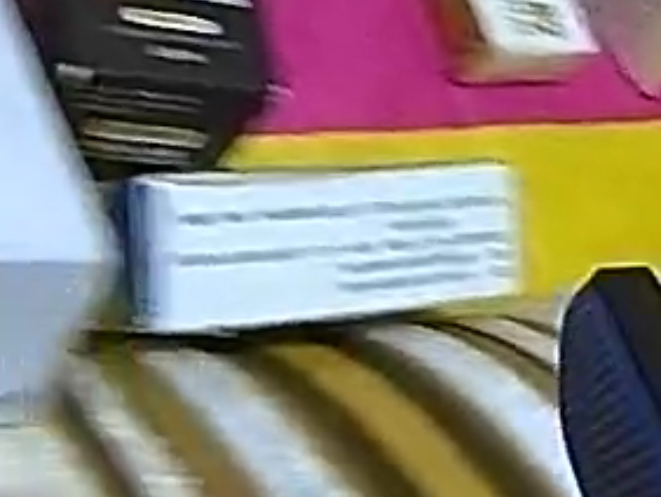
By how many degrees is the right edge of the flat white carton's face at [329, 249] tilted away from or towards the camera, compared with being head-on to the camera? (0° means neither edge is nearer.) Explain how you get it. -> Normal (right, down, forward): x=0.55, y=0.04, z=-0.83
Result: away from the camera by 34°
